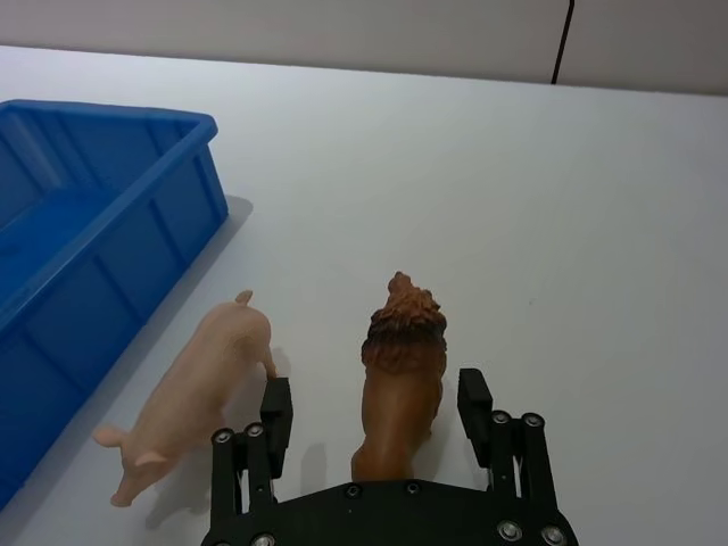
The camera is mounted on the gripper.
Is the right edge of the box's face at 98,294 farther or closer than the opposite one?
Farther.
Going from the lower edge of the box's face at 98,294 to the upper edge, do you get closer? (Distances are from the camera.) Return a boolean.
True
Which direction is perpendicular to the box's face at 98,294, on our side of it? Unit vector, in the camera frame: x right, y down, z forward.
[0.96, 0.22, -0.17]
